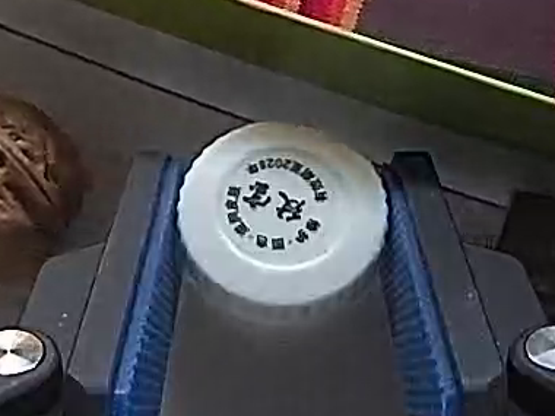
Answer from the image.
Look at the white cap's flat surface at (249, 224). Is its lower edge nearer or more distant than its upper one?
Nearer

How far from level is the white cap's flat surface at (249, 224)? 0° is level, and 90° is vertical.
4°

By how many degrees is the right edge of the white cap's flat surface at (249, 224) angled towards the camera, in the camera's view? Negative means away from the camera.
4

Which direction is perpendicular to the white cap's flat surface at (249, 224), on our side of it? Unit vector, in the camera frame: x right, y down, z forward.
[-0.04, -0.40, -0.92]

